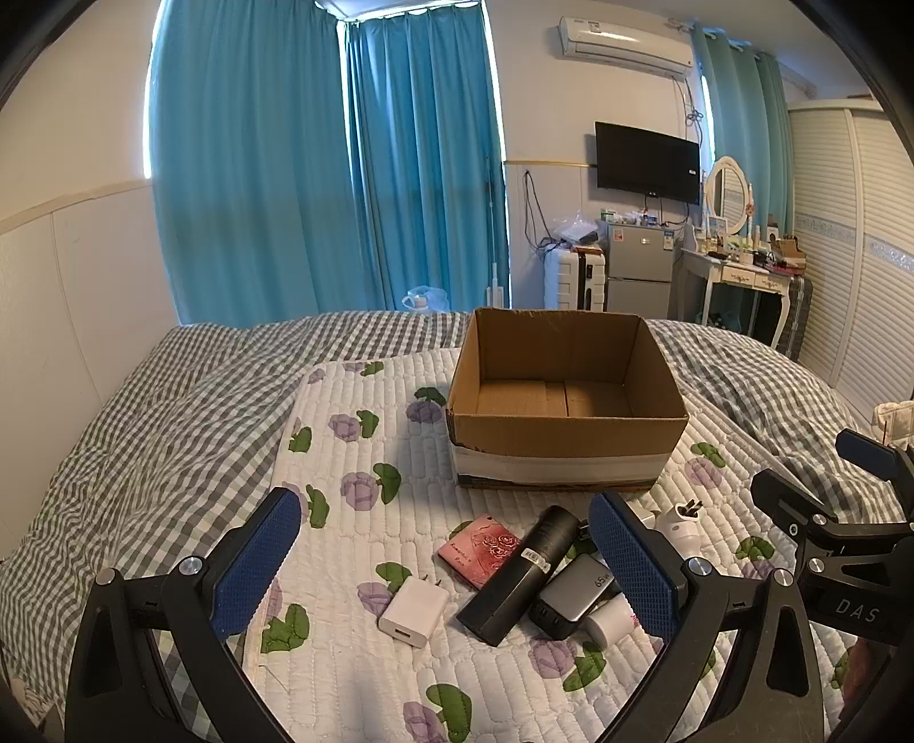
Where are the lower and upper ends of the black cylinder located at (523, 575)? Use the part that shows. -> (474, 636) and (568, 510)
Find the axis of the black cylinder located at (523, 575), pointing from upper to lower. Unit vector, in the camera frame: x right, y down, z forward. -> [-0.62, 0.43, -0.66]
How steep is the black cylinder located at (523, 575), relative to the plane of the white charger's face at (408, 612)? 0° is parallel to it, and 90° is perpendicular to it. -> 17°
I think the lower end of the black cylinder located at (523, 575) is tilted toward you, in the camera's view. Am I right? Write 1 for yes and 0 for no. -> 1
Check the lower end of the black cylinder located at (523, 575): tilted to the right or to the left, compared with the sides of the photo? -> left
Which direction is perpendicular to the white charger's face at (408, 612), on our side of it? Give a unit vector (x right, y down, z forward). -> [0.17, -0.93, -0.32]
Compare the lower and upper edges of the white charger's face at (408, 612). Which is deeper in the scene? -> upper
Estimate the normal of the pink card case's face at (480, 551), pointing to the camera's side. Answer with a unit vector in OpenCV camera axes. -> [0.09, -0.84, -0.53]
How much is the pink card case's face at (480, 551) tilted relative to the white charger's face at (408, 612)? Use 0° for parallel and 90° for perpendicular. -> 14°
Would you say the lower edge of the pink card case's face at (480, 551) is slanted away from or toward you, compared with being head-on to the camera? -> toward
